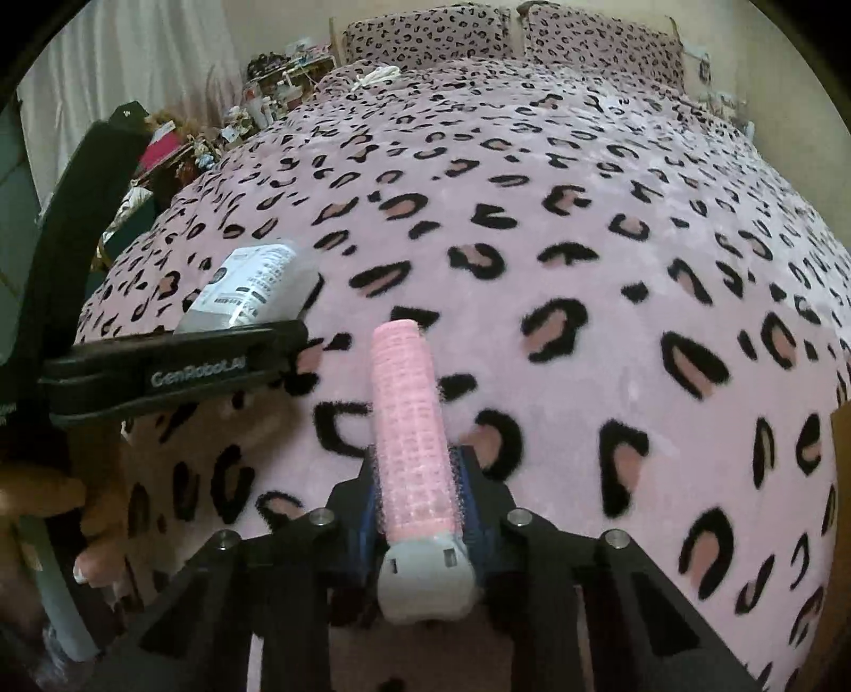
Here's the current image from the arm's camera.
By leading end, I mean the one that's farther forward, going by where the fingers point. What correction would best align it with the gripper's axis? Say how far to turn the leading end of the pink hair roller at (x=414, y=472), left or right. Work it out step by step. Ends: upper (x=397, y=320); lower (x=433, y=621)
Axis, lower to upper (right, down, forward): (-0.13, -0.74, 0.66)
Fingers: (-0.02, -0.20, 0.98)
Result: turn it right by 8°
